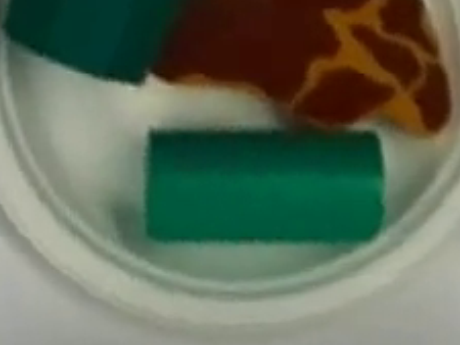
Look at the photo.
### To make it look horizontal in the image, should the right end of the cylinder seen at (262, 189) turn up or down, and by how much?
0°

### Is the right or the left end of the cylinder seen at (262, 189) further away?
Right

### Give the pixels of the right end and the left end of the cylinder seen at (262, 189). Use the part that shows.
(385, 189) and (141, 189)

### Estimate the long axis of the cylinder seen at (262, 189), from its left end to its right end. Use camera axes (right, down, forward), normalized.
[0.99, 0.01, 0.16]

